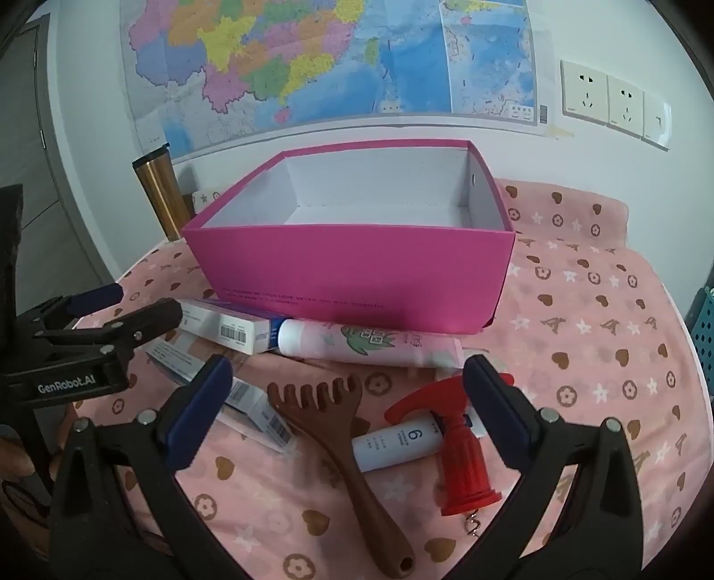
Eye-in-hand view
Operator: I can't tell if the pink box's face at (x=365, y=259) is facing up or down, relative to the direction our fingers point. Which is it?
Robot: down
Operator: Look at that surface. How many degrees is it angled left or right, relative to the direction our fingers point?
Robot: 18 deg left
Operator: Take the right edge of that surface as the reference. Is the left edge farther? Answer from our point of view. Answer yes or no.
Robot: yes
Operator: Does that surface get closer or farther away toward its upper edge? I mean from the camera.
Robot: closer
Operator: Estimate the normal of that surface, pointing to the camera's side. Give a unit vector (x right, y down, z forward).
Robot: (-0.25, 0.69, -0.68)
